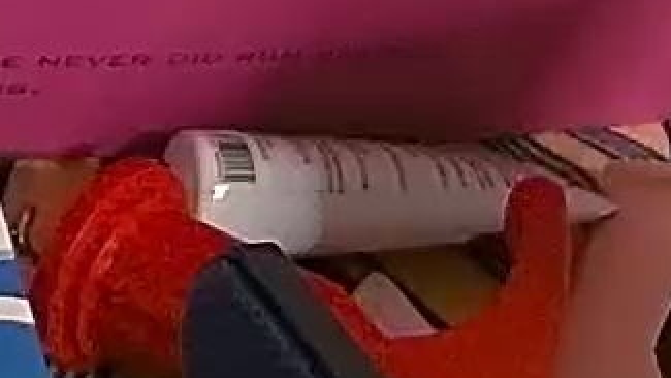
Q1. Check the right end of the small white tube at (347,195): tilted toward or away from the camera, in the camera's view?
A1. Away from the camera.

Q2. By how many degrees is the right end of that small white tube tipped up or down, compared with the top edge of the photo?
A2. Down by 2 degrees.

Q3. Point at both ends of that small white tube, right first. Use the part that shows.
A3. (531,198) and (163,186)

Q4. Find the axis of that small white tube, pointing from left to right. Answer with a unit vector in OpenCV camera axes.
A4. x=0.83, y=0.05, z=0.56

